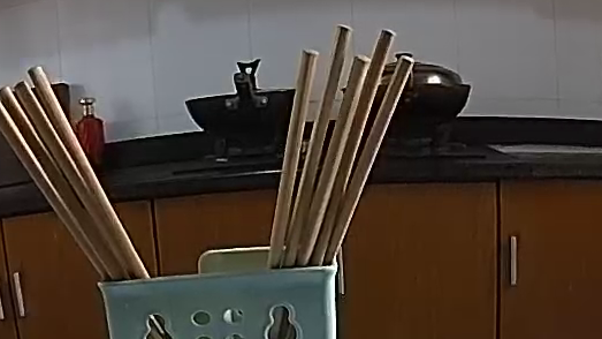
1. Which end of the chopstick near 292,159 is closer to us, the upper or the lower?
The upper end.
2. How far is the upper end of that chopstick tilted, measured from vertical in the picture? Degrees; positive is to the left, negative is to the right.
-10
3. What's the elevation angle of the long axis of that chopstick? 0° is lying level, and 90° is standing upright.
69 degrees.
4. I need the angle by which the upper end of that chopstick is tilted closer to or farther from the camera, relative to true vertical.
Closer to the camera by 17 degrees.
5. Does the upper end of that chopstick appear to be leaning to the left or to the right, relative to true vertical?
To the right.
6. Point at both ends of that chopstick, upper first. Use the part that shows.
311,51 and 274,267
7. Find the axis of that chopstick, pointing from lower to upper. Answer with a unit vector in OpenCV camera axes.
[0.16, -0.93, -0.33]
